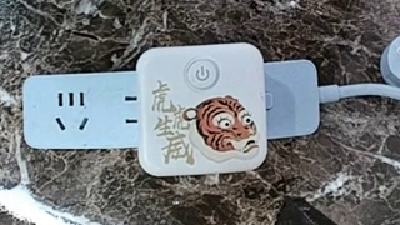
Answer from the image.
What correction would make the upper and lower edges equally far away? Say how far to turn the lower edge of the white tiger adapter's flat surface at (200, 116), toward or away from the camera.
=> Turn it toward the camera by 2 deg
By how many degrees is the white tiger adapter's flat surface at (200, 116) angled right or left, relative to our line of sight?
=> Right by 4 deg
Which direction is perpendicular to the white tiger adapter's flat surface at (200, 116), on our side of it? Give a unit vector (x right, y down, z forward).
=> (0.07, 0.02, -1.00)
